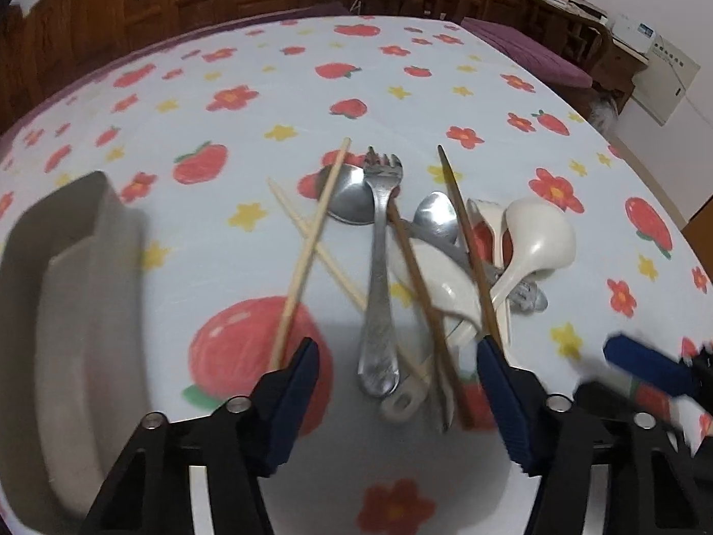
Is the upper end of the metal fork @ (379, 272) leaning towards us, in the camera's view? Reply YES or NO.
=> NO
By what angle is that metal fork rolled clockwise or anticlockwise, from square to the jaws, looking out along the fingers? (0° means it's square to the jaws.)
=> 0°
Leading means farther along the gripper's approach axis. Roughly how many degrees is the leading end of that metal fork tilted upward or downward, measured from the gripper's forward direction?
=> up by 47°
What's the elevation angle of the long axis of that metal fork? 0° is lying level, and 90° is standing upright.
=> 5°
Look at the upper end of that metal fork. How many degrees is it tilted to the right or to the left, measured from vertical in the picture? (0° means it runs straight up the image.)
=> right by 2°
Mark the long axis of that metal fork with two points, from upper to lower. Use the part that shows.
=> (383, 147) and (377, 397)
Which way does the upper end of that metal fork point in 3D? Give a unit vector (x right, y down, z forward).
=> [0.06, -0.90, 0.44]
